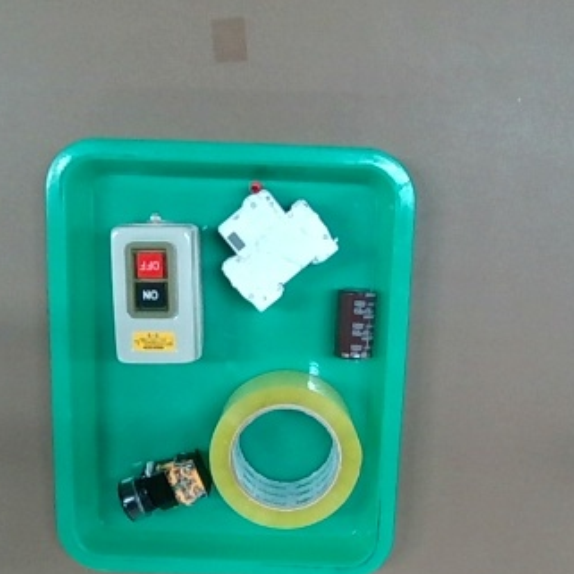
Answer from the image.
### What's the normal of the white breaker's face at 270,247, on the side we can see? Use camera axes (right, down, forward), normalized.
x=-0.07, y=0.09, z=-0.99

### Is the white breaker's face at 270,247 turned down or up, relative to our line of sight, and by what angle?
Down by 2 deg

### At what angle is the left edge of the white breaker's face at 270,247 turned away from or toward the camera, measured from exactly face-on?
Away by 5 deg

